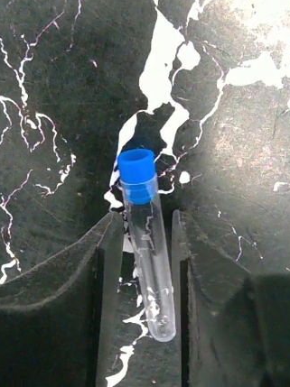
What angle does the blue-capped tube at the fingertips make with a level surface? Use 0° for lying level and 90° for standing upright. 5°
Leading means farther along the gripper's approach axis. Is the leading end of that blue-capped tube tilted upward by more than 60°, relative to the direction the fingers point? Yes
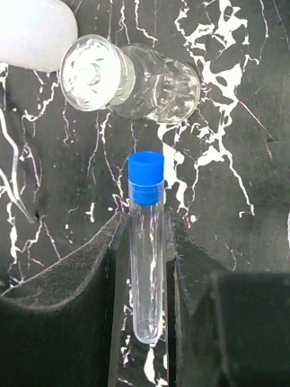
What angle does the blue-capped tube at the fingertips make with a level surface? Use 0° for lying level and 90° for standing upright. 16°
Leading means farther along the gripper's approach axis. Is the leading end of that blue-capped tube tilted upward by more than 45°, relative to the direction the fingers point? Yes
